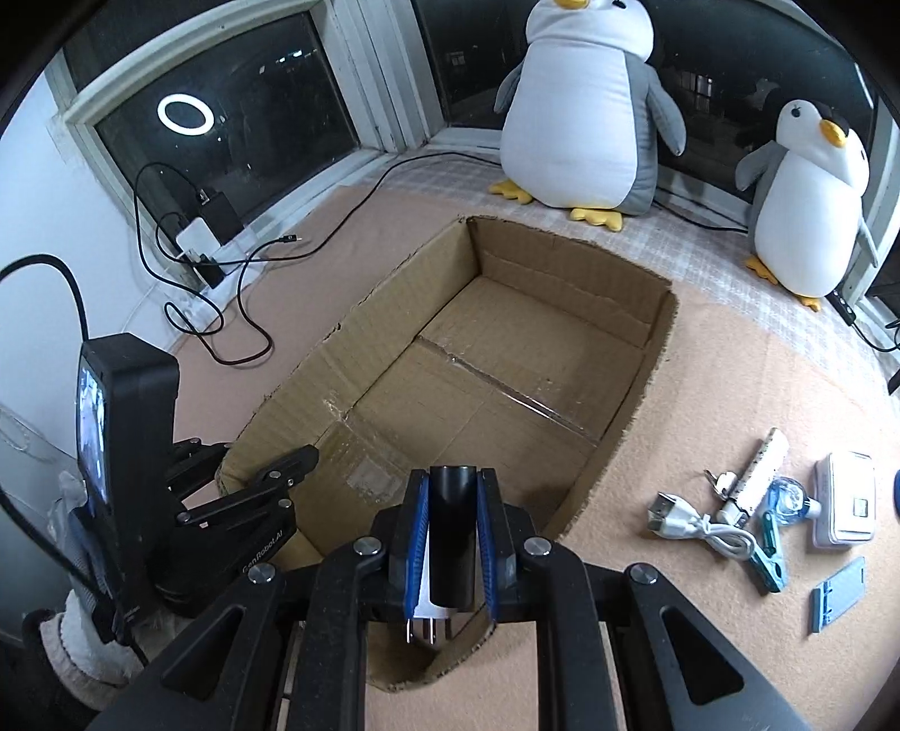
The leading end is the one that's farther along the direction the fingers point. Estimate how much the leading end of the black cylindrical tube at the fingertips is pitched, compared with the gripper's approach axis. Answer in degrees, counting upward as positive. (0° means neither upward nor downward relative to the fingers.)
67
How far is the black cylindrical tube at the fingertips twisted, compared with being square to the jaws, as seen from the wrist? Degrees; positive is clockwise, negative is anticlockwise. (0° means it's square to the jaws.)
0
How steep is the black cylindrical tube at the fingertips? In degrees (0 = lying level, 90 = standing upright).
21 deg
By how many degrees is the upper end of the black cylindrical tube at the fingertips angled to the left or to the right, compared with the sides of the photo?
0 deg
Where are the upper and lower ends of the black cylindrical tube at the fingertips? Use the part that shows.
<453, 465> and <452, 612>
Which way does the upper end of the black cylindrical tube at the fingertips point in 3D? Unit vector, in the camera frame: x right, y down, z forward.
(0.00, -0.98, 0.22)
